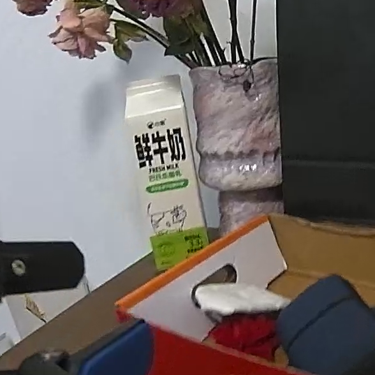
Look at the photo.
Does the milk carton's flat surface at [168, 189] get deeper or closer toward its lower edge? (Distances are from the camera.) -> deeper
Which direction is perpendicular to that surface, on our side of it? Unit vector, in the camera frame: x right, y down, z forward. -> (-0.02, 0.25, -0.97)
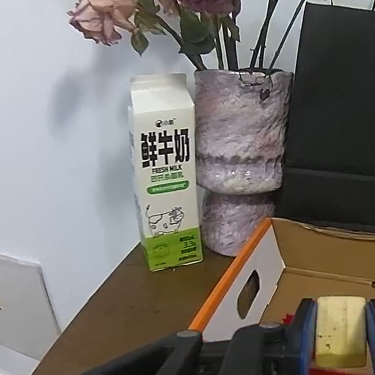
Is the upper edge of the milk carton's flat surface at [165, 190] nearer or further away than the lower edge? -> nearer
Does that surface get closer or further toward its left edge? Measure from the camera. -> closer
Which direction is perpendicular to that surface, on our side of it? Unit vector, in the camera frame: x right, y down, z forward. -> (0.25, 0.29, -0.92)
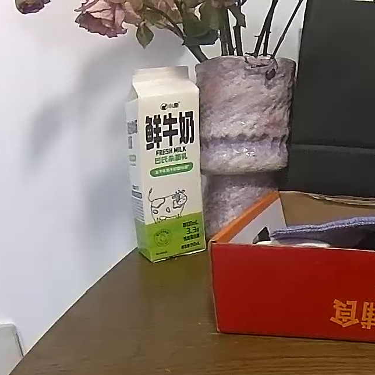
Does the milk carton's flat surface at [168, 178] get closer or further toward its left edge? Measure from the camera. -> closer
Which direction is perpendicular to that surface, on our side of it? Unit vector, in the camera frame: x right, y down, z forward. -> (0.32, 0.09, -0.94)
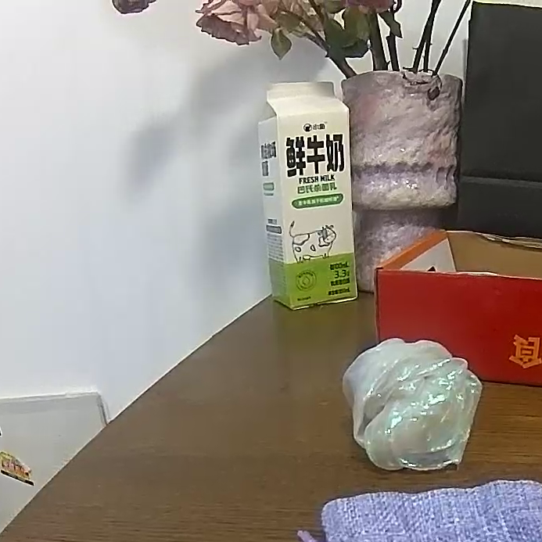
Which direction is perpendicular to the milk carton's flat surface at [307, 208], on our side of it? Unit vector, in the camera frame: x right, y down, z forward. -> (0.26, 0.12, -0.96)
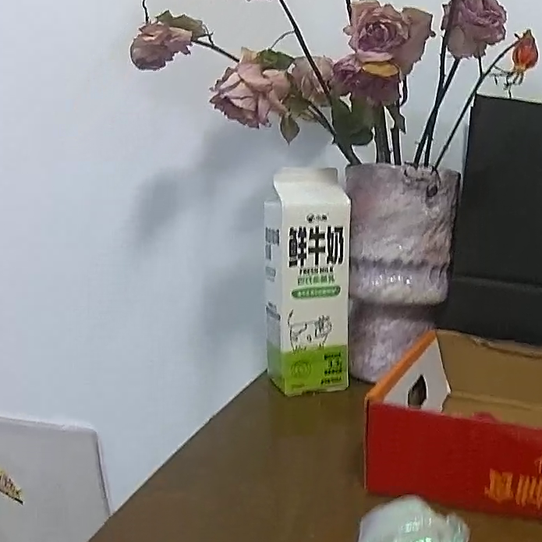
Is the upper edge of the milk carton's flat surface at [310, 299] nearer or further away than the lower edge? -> nearer
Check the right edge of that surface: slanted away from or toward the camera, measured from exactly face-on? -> away
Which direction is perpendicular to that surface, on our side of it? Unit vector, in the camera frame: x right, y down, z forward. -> (0.25, 0.12, -0.96)
